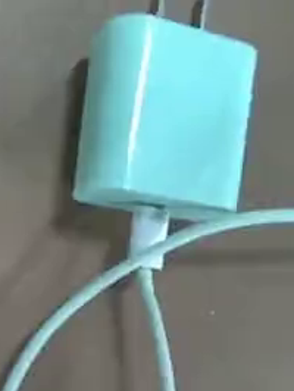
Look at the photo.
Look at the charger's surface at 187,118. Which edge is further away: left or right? the right edge
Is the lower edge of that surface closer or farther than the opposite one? closer
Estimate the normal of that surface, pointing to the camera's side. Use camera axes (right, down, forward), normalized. x=0.37, y=-0.12, z=-0.92
